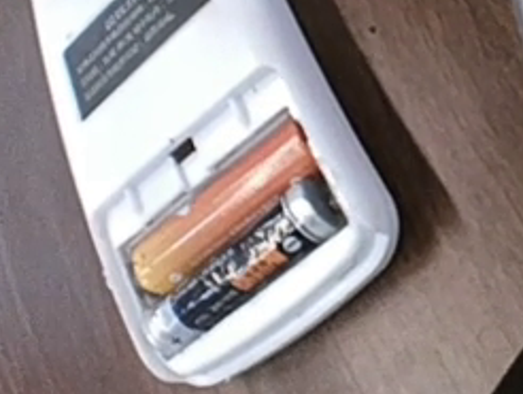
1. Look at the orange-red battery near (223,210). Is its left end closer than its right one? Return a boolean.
False
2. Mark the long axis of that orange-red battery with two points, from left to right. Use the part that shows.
(139,286) and (307,137)
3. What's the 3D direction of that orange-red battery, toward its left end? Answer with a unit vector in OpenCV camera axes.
[-0.69, 0.59, 0.42]
